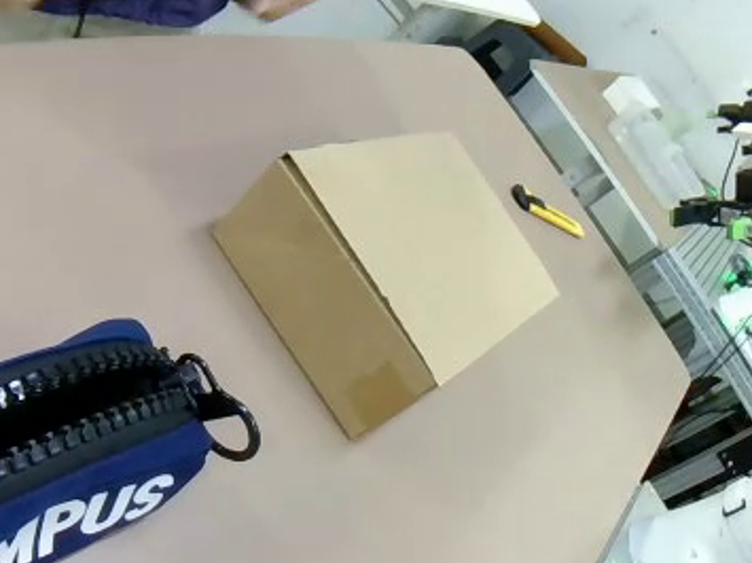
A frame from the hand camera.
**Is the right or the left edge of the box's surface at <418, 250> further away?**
The right edge.

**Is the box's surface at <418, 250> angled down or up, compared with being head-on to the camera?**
Up.

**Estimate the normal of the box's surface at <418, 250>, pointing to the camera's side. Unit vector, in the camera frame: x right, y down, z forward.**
x=0.63, y=-0.55, z=-0.54

